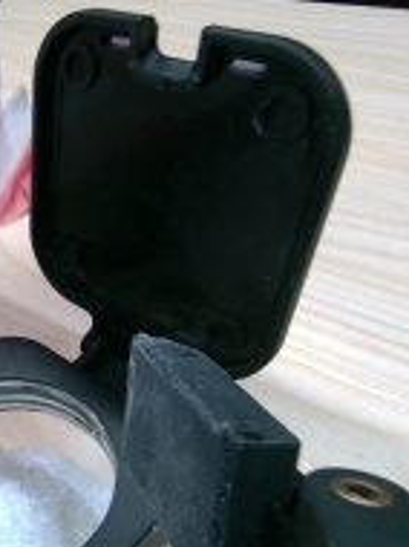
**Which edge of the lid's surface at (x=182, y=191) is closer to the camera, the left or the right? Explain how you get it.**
Normal (right, down, forward): [-0.56, 0.36, -0.74]
Result: Right.

